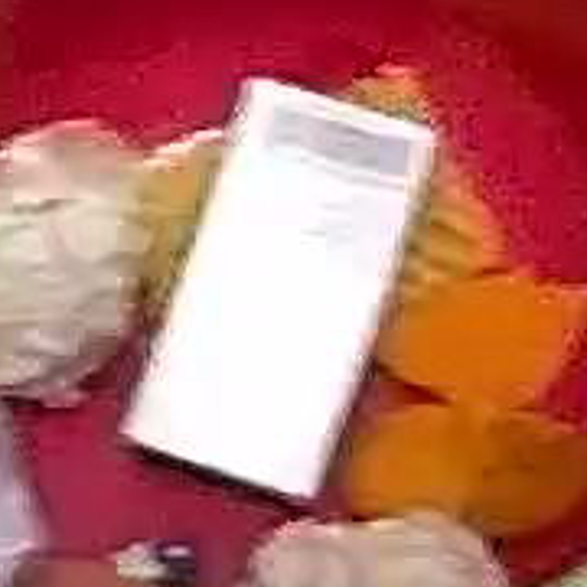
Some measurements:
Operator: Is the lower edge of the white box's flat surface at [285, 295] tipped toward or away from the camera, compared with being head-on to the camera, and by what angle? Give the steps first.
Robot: Normal (right, down, forward): (0.13, -0.11, -0.98)
Result: 6 degrees toward
